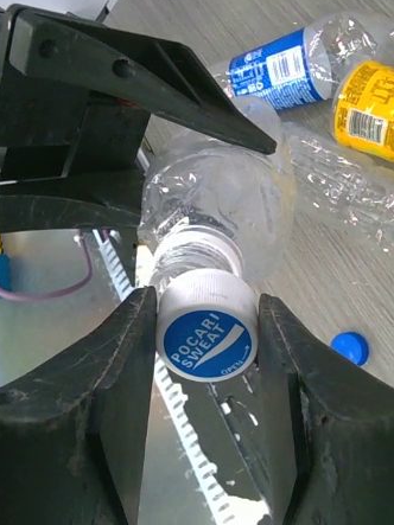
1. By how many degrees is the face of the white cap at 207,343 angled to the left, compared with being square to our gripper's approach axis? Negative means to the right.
-1
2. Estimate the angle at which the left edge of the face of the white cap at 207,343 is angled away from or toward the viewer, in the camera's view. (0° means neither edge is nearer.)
0 deg.
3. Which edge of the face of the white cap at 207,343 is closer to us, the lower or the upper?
The upper edge.
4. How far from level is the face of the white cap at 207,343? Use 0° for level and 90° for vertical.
50 deg.
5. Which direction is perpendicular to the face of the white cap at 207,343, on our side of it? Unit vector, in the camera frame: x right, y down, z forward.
x=-0.02, y=0.43, z=-0.90
